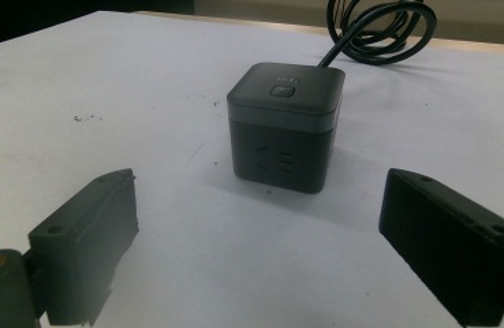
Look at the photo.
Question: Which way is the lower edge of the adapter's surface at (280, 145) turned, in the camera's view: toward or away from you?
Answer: Away

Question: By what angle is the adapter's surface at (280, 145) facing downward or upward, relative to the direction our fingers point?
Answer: Down by 23°

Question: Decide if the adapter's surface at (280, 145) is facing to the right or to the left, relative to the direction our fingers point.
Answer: Left

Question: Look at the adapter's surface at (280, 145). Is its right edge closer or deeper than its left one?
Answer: Closer

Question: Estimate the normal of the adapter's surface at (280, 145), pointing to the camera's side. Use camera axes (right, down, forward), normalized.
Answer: x=-0.33, y=0.60, z=-0.73

